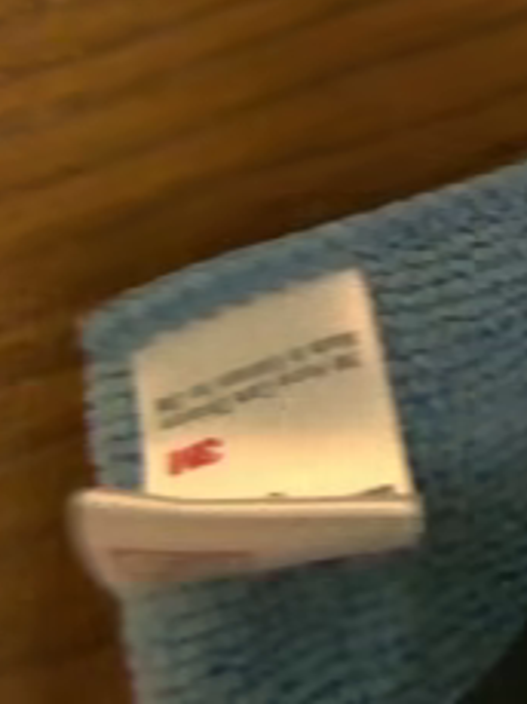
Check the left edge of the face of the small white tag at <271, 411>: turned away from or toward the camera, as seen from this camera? Away
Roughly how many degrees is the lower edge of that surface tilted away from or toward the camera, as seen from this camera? 12 degrees toward
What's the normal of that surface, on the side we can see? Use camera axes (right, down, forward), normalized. x=-0.22, y=-0.26, z=-0.94
